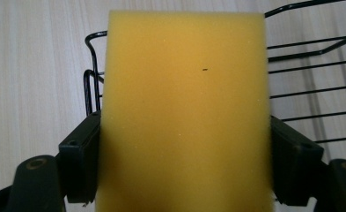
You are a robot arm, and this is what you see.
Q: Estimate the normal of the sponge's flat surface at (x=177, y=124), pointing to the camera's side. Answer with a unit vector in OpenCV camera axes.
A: [0.08, -0.04, -1.00]
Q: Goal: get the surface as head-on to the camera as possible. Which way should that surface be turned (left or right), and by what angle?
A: turn it 6 deg left
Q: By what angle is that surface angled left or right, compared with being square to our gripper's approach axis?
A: 1 deg right
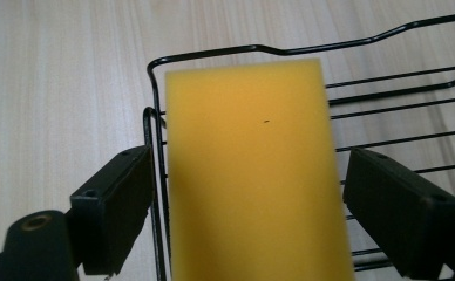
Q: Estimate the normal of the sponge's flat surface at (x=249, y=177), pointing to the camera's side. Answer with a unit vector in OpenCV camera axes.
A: [-0.03, -0.19, -0.98]
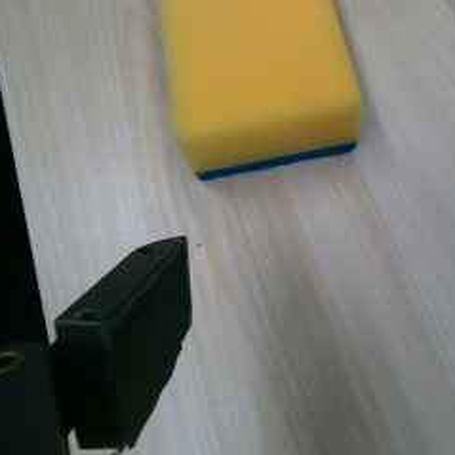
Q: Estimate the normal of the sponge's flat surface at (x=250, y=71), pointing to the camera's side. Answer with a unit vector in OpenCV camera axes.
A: [-0.20, -0.30, -0.93]
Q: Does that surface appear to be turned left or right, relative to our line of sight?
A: left
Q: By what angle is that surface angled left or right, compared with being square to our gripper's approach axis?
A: 2 deg left
